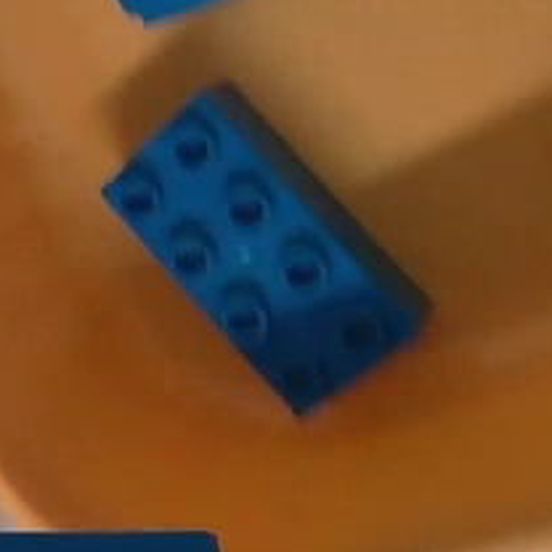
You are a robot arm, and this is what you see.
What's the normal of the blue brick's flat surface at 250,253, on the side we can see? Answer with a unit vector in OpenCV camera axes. x=-0.19, y=0.23, z=-0.95
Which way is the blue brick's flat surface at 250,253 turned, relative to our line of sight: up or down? Down
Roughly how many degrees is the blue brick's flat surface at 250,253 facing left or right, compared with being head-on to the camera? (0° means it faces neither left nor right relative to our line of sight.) 13 deg left
